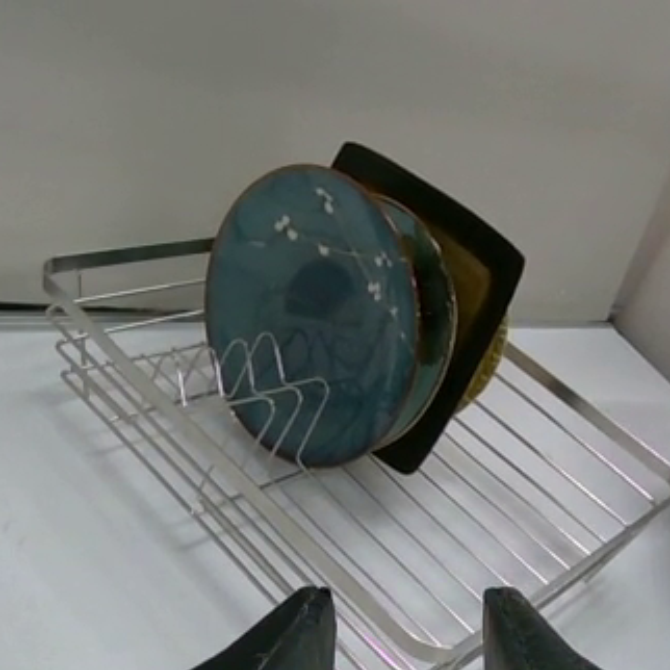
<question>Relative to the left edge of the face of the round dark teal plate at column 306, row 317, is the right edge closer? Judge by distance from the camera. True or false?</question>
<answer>True.</answer>
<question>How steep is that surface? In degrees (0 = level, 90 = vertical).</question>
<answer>85 degrees.</answer>
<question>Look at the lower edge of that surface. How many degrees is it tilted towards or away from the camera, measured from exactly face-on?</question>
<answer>Away from the camera by 8 degrees.</answer>
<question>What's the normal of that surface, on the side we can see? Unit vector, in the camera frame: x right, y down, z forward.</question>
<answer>[-0.70, 0.11, -0.71]</answer>
